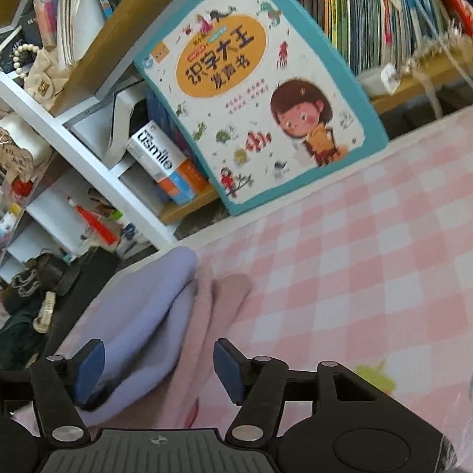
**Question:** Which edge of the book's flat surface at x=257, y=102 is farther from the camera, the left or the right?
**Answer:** The left edge

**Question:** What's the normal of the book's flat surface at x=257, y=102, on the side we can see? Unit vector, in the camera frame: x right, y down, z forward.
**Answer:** x=-0.45, y=0.39, z=-0.80

